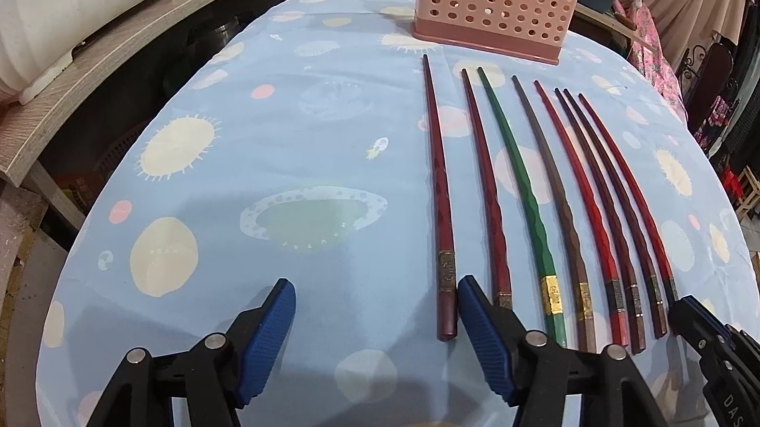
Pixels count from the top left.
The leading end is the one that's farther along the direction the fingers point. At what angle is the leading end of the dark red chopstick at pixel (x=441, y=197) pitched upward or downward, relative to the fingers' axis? up by 38°
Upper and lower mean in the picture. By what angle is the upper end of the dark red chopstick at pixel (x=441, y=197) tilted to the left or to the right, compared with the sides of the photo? left by 5°
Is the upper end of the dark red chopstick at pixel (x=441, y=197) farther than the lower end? yes
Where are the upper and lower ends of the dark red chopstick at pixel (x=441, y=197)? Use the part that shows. (x=424, y=54) and (x=447, y=341)
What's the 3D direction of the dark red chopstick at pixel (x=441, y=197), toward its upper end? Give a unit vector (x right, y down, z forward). [0.06, -0.83, 0.56]
